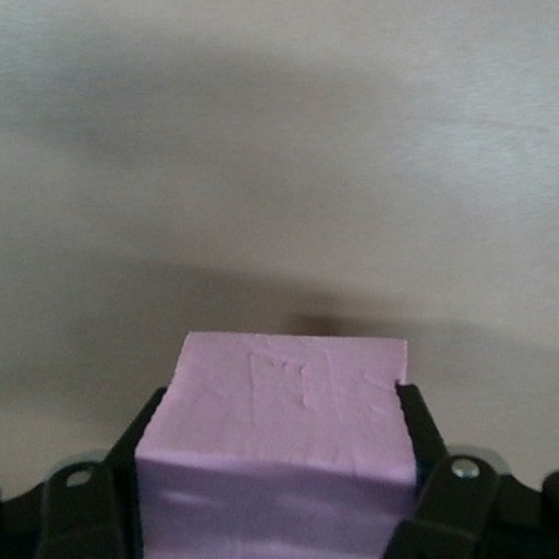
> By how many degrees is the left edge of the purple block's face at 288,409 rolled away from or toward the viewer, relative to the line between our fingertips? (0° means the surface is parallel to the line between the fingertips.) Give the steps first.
Normal (right, down, forward): [0.01, -0.94, -0.35]
Line between the fingertips: [1.00, -0.01, -0.07]
Result: 3 deg toward
